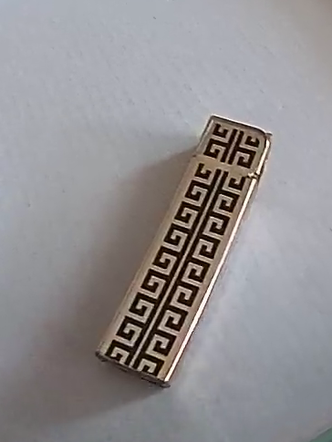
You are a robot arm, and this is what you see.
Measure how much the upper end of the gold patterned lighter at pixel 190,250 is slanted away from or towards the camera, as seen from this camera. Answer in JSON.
{"direction": "away", "degrees": 18}
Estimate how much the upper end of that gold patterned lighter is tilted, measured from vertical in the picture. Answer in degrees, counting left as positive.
-24
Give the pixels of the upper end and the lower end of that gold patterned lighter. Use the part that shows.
242,121 and 131,374
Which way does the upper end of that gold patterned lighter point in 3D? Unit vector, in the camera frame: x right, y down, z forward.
[0.38, -0.87, 0.32]
